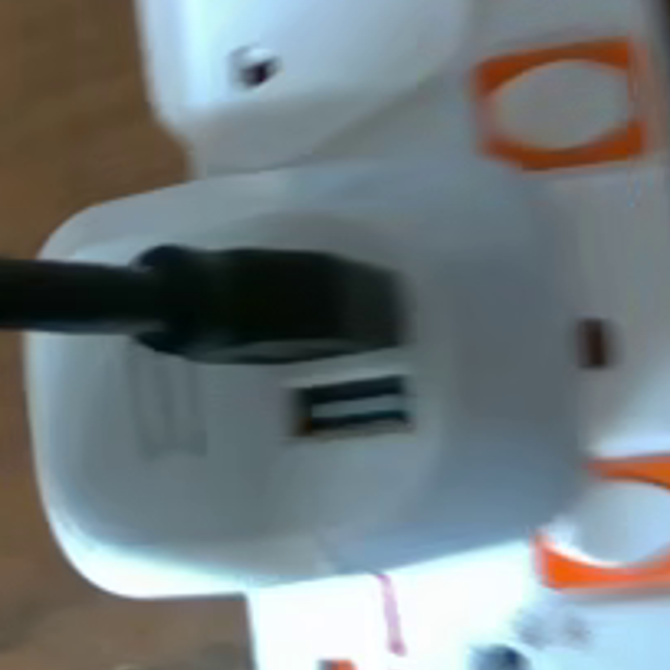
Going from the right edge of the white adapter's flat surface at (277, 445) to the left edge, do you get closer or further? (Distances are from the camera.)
Further.

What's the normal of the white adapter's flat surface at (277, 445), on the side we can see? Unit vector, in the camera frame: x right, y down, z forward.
(-0.30, 0.00, -0.95)

